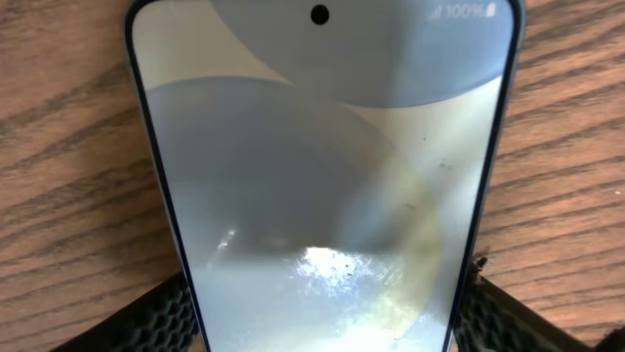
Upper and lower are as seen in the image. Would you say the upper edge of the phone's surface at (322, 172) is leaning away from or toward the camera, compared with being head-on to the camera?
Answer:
Toward.
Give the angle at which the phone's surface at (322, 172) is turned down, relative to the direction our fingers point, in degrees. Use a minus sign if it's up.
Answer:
1
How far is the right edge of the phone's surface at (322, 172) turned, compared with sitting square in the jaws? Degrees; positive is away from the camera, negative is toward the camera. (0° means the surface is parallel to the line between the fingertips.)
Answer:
0
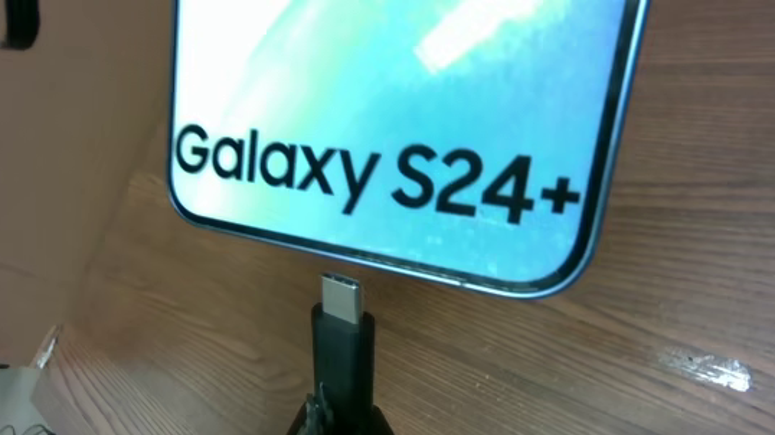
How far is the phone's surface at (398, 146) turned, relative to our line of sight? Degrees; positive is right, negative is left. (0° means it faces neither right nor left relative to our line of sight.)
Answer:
-17
